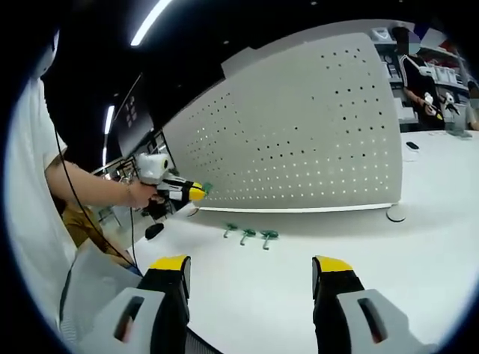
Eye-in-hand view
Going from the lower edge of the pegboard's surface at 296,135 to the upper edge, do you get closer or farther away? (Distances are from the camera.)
closer
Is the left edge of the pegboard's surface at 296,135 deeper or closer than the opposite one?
deeper
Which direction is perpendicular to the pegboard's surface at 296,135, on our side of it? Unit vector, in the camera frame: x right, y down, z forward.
x=-0.55, y=0.41, z=-0.73
